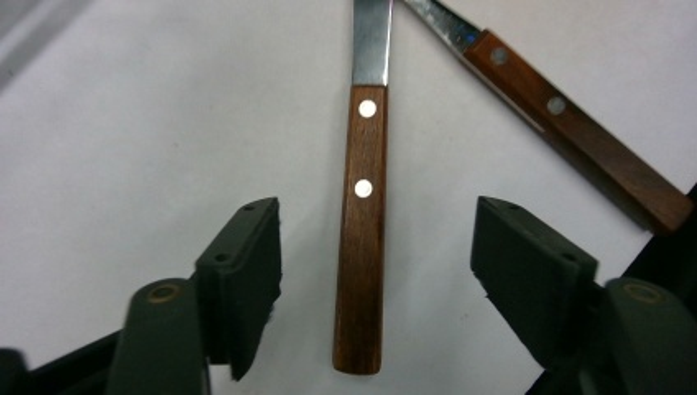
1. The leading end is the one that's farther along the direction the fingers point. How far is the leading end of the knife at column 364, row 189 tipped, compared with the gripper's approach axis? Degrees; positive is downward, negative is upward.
-65
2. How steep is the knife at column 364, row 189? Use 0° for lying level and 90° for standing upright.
4 degrees
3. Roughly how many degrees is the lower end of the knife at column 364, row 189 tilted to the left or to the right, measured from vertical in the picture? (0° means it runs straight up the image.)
3 degrees to the left
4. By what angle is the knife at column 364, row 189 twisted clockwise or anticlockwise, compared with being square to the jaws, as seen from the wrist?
3 degrees clockwise
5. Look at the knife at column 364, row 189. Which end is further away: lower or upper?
the upper end
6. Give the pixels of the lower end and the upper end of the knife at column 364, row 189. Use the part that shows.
column 356, row 374 and column 373, row 0
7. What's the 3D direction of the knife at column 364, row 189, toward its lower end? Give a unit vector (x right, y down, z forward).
[-0.05, 0.99, -0.14]
